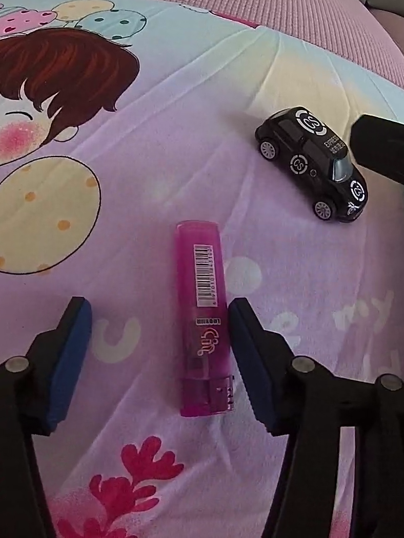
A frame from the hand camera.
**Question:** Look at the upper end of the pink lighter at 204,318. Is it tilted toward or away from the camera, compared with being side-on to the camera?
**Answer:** Away.

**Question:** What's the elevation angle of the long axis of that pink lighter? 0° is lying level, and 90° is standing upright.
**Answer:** 1°.

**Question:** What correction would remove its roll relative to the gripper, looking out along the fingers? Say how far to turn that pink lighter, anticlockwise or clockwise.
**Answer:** 0°.

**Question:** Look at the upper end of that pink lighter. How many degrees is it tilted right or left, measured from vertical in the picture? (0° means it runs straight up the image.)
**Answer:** 3° left.

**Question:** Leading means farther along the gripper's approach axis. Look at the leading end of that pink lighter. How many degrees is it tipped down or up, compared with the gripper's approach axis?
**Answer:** 47° up.

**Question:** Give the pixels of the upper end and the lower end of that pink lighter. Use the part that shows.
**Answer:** 198,220 and 207,415

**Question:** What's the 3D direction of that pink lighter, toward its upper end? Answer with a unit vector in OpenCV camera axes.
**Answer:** [-0.06, -0.94, 0.33]

